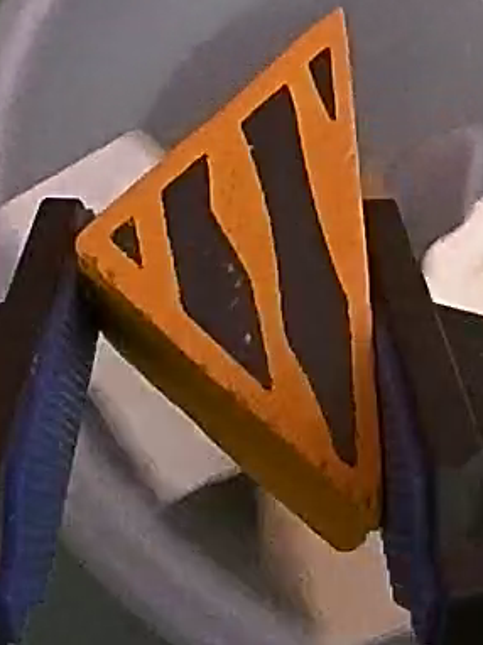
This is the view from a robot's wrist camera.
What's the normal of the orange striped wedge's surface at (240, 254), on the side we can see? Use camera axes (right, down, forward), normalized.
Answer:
(0.07, -0.32, -0.95)
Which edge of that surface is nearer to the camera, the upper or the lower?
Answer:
lower
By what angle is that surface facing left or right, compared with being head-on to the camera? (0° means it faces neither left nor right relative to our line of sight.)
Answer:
right by 4°
